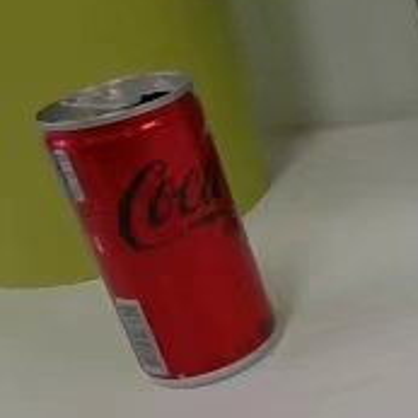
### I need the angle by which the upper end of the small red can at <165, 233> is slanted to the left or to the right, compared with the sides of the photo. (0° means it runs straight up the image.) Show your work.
Ends: upper <109, 82>; lower <219, 377>
Result: 20° left.

